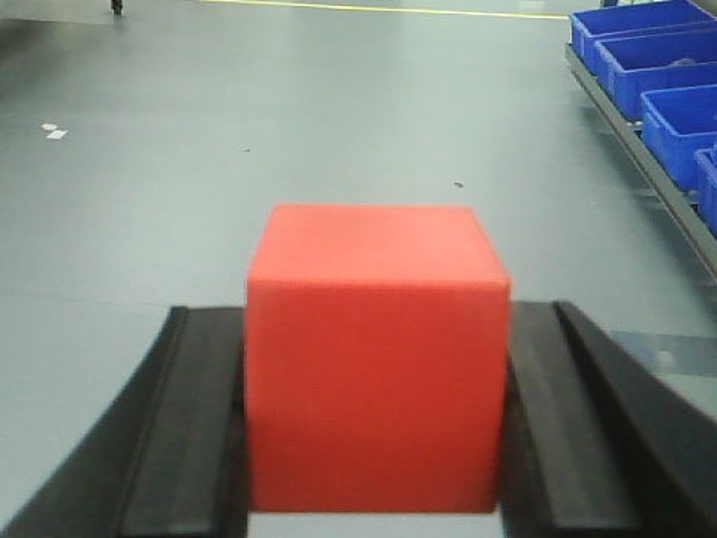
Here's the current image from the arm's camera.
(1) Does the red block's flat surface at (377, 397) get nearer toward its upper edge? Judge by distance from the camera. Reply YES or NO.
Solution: YES
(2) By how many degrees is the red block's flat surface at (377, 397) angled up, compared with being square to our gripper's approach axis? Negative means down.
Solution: 2
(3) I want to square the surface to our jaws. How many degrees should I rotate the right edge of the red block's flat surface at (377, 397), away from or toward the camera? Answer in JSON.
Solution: {"turn": "toward", "degrees": 3}
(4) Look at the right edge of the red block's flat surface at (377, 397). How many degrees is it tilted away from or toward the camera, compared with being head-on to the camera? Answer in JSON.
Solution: {"direction": "away", "degrees": 6}
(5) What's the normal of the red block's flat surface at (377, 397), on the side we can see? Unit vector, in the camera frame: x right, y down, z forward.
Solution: x=0.06, y=0.48, z=-0.88
